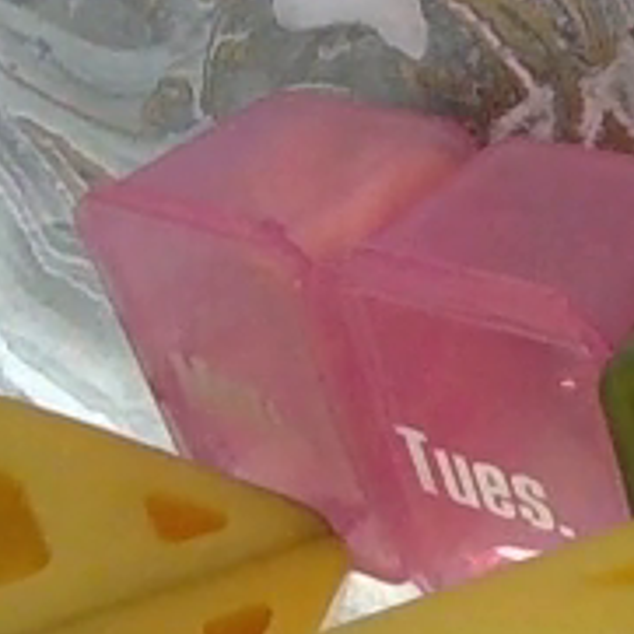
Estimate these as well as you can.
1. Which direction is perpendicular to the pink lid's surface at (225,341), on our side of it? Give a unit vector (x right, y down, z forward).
x=-0.71, y=0.44, z=-0.55
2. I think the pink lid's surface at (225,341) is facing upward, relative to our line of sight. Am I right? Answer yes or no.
No
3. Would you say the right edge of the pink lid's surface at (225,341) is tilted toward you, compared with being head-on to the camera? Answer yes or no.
Yes
